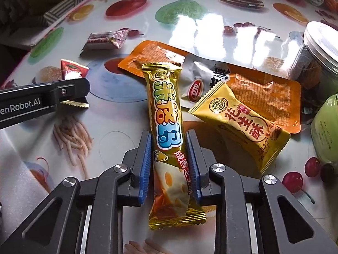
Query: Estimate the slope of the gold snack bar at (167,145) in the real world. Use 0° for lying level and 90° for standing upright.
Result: 3 deg.
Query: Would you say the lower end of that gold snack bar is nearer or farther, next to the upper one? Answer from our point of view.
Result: Nearer.
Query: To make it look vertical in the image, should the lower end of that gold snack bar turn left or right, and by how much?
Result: Turn it left by 5 deg.
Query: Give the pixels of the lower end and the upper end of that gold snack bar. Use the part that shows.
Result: (175,227) and (160,61)
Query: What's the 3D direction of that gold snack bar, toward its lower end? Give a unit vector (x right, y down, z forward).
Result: (0.09, 0.92, -0.38)
